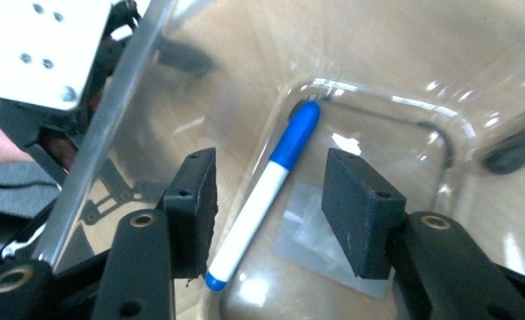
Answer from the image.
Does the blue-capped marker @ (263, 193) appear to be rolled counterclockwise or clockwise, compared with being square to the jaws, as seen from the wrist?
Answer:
clockwise
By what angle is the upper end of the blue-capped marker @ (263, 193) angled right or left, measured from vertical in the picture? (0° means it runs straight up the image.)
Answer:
right by 29°
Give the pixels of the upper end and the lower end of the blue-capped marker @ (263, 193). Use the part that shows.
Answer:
(314, 102) and (210, 288)
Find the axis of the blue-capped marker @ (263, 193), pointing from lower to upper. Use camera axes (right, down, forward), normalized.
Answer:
[0.49, -0.87, 0.04]
